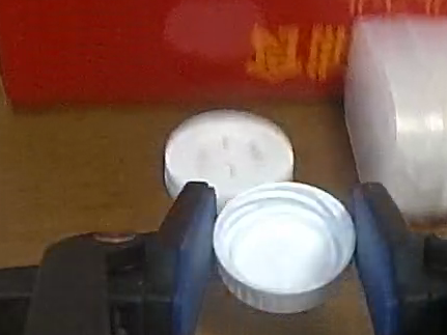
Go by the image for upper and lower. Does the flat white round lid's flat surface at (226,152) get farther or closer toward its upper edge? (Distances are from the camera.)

farther

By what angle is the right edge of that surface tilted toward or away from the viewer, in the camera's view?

away by 2 degrees

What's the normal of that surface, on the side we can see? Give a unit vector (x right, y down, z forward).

x=0.01, y=-0.72, z=-0.70

